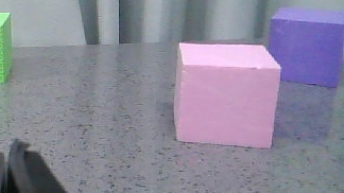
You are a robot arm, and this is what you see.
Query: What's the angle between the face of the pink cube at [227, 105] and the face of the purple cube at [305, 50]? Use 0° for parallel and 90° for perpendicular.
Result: 18°
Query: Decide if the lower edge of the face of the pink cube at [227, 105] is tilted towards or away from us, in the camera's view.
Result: away
